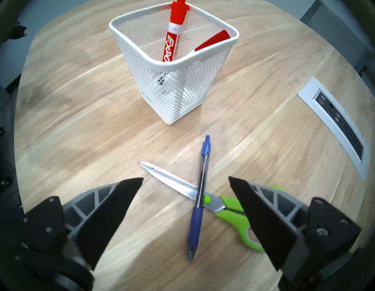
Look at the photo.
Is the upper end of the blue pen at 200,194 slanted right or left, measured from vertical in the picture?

right

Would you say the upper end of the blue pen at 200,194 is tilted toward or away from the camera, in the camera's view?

away

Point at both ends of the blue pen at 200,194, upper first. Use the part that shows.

208,135 and 189,261

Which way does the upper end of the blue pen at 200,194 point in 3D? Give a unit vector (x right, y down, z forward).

(0.18, -0.89, 0.42)

